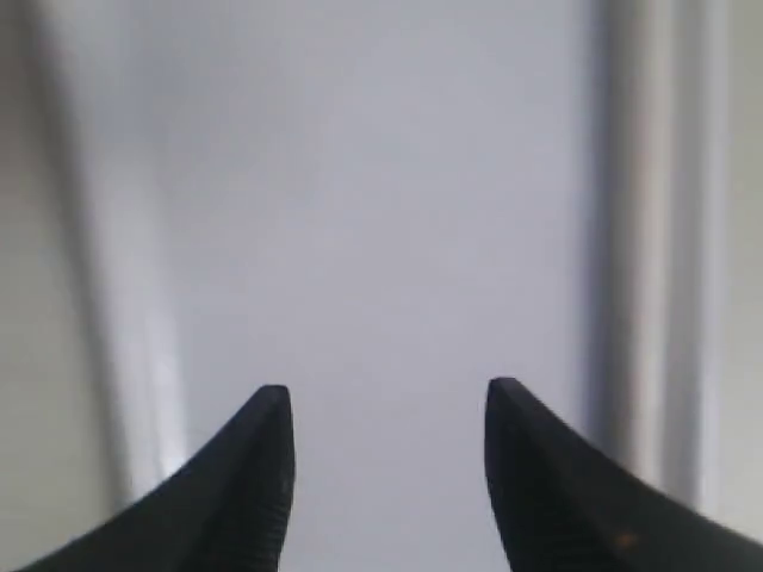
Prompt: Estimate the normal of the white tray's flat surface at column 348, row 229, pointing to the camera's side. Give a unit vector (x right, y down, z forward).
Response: [0.02, 0.21, -0.98]

